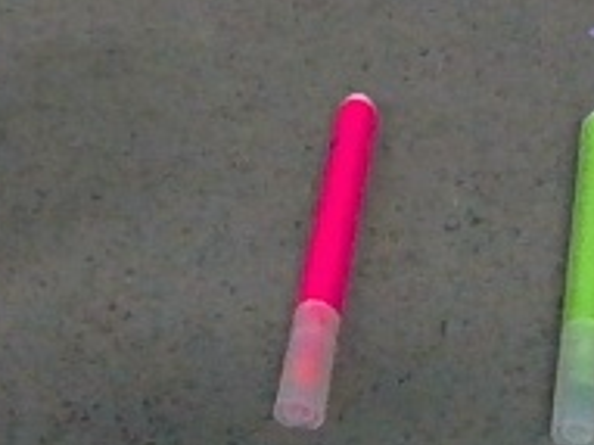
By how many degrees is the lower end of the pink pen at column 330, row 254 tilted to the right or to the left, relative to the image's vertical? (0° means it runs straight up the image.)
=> left by 12°
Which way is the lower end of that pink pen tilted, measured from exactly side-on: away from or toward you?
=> toward
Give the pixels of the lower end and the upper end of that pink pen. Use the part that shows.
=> column 294, row 427 and column 363, row 95
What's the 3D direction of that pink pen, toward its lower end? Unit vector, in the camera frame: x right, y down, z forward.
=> x=-0.19, y=0.78, z=-0.60
